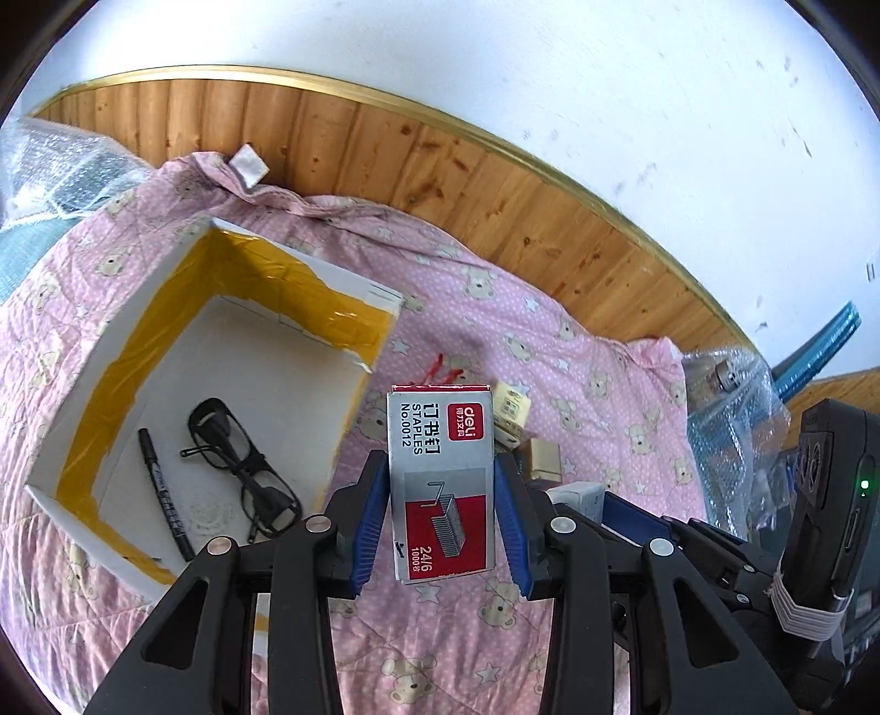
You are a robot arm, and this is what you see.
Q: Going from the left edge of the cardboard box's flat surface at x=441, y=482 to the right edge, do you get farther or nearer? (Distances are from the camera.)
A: Farther
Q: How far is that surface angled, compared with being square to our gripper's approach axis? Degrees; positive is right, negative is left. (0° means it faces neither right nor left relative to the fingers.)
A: 14
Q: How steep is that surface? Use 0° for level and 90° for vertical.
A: 22°
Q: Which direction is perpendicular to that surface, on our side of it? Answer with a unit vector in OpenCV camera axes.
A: [0.24, -0.22, -0.95]
